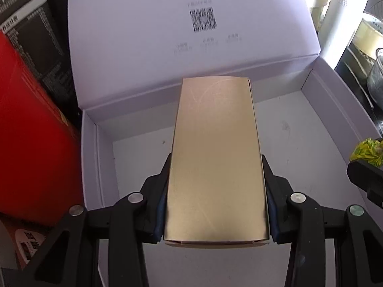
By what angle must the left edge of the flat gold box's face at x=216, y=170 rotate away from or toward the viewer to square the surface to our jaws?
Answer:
0 deg
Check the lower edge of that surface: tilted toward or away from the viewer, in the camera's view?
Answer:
toward
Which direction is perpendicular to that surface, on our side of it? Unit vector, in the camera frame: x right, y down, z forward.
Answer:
x=-0.08, y=-0.51, z=-0.86
